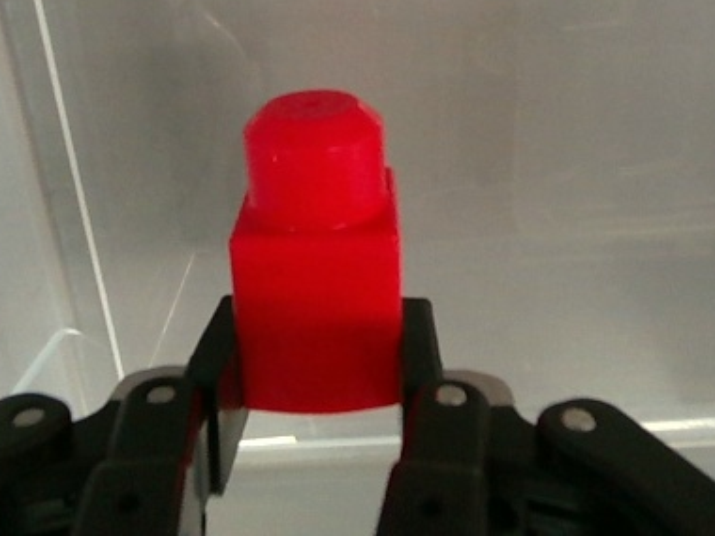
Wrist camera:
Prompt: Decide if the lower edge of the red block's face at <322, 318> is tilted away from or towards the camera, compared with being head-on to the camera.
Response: away

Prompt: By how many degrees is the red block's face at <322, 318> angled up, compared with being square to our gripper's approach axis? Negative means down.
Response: -6

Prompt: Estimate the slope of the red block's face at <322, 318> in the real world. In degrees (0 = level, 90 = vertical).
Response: 10°

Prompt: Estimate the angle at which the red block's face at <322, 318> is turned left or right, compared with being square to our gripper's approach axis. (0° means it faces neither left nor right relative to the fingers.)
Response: 1° left

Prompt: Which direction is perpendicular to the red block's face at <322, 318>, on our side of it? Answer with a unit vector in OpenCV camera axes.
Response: (-0.03, 0.41, -0.91)

